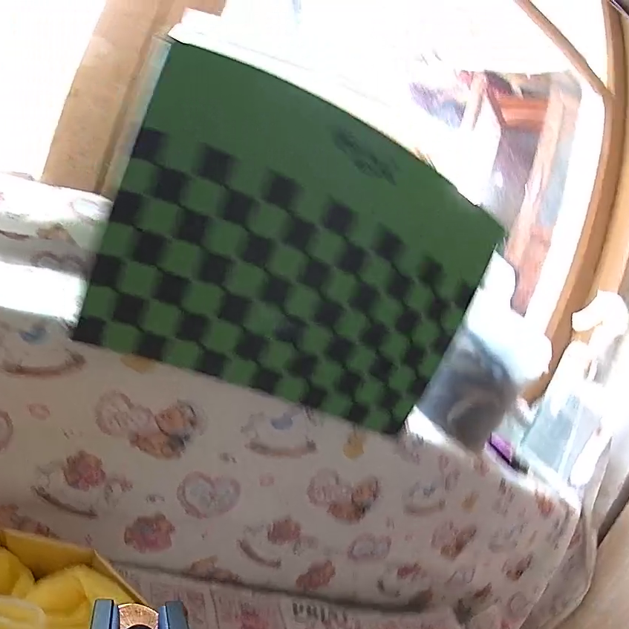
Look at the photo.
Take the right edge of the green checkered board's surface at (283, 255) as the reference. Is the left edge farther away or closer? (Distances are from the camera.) closer
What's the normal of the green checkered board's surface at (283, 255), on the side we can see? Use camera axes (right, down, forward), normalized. [0.36, 0.32, -0.88]
